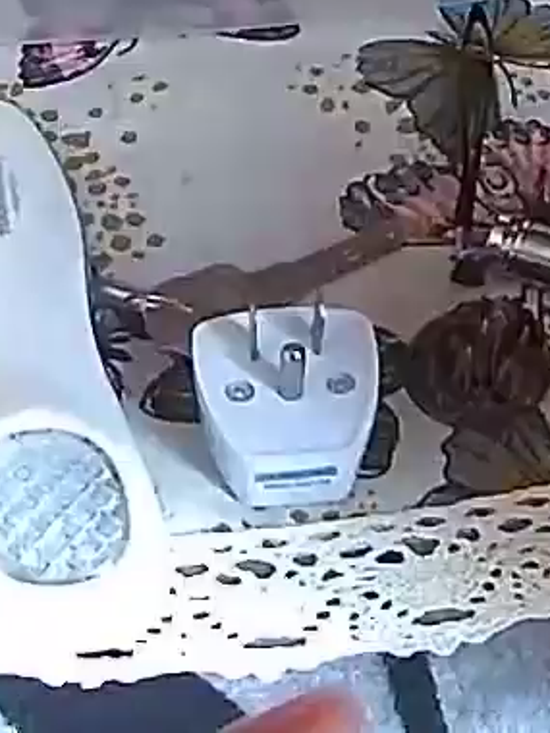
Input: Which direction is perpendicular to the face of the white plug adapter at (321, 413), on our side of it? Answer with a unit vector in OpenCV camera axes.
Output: (0.01, -0.43, -0.90)
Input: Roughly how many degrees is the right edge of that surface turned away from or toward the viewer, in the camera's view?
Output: 2 deg away.
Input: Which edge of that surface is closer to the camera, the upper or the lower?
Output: Lower.
